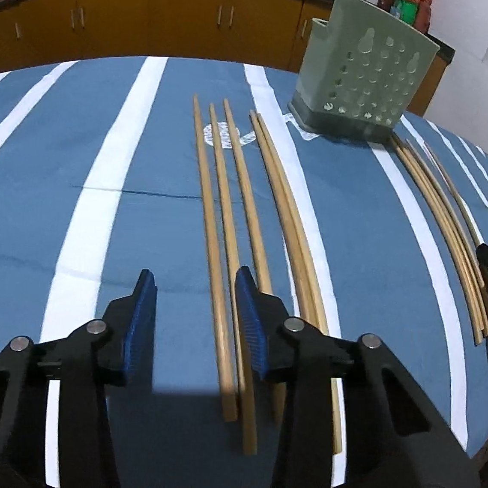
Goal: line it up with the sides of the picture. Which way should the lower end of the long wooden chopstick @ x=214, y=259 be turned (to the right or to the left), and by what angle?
turn it 6° left
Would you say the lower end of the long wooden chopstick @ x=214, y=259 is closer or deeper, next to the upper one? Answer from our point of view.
closer
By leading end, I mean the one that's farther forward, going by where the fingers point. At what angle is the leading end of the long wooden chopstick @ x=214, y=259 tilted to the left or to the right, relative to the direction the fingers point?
4° left
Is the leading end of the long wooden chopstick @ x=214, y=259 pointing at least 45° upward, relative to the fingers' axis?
no
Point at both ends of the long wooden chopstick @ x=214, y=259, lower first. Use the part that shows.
x=230, y=421 and x=194, y=94
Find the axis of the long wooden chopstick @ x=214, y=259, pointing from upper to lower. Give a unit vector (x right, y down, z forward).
[0.16, 0.86, -0.48]
